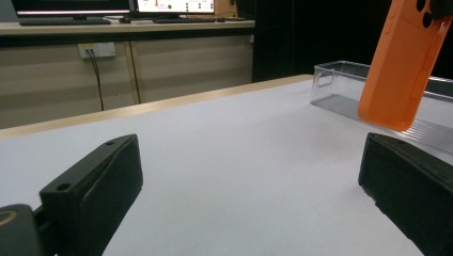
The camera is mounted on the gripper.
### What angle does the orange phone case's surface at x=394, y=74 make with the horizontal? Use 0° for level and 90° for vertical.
74 degrees

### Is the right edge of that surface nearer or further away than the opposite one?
further away

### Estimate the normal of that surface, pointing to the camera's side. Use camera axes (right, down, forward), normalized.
(0.26, 0.19, -0.94)

